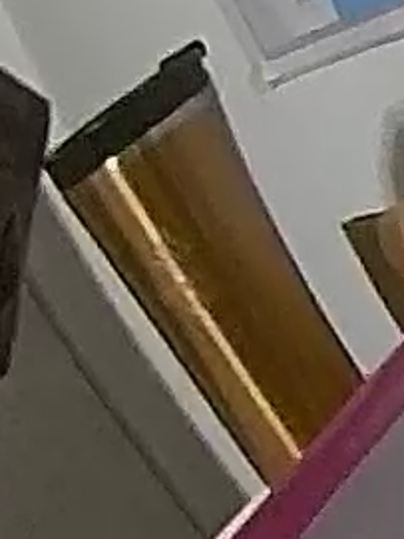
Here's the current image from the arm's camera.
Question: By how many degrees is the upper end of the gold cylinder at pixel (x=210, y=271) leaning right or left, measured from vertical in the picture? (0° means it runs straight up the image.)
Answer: 27 deg left

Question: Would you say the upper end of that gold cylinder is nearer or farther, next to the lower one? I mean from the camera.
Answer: Nearer

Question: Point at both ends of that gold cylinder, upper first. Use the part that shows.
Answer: (x=123, y=83) and (x=312, y=452)

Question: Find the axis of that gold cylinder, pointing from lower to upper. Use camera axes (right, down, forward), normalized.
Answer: [-0.49, -0.83, -0.25]

